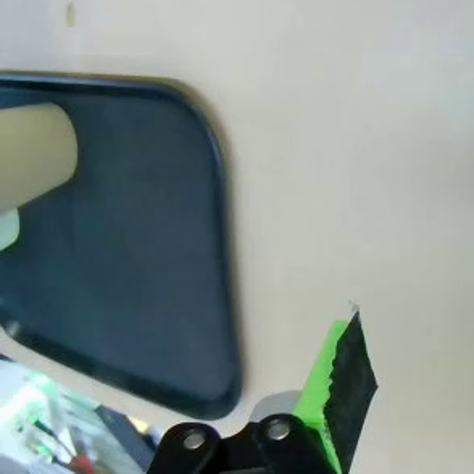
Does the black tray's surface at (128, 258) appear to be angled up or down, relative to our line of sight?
down
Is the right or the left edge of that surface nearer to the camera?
right
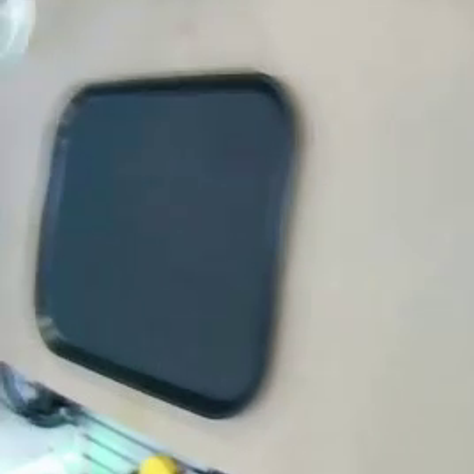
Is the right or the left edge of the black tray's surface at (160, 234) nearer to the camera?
right
